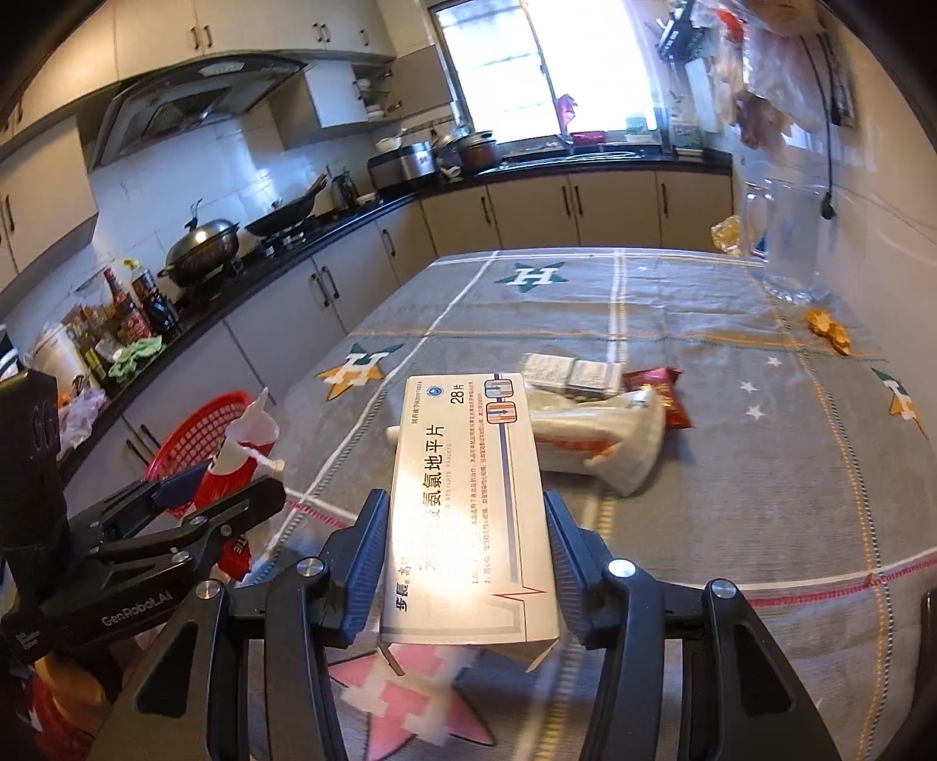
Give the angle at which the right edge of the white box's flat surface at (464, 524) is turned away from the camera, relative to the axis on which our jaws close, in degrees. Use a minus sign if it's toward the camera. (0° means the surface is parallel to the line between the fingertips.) -3
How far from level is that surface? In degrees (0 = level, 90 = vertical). 12 degrees.
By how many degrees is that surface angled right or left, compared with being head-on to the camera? Left by 3 degrees.
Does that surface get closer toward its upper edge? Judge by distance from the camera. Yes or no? No.
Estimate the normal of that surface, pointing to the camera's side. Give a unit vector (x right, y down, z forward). [-0.04, -0.75, -0.66]
